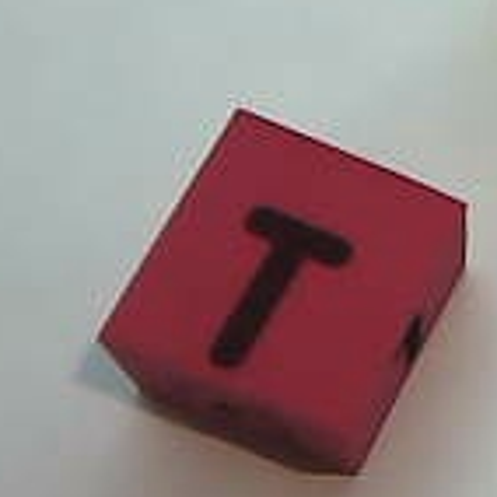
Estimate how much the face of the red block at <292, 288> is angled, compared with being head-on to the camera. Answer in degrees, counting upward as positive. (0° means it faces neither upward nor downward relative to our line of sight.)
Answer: 14
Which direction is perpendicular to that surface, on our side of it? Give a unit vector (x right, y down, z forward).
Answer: x=-0.10, y=-0.27, z=-0.96
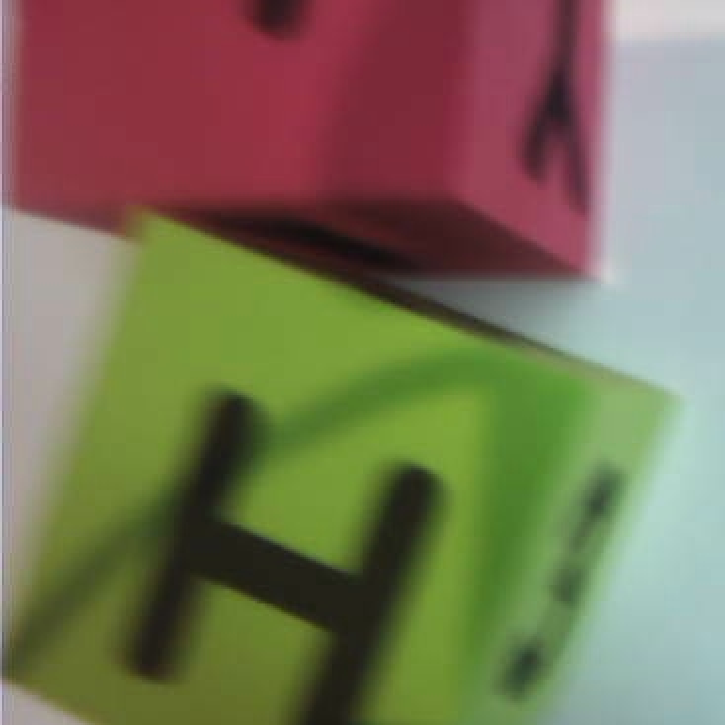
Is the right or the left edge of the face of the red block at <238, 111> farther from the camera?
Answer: the left edge
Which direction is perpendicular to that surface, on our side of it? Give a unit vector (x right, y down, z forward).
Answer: x=-0.48, y=-0.03, z=-0.88
